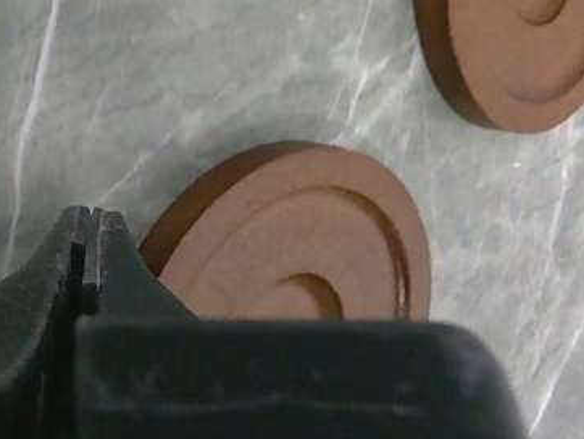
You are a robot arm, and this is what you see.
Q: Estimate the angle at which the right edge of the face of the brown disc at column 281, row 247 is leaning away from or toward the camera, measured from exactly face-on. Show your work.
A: Normal (right, down, forward): x=0.68, y=0.31, z=-0.66
Result: Away by 46°
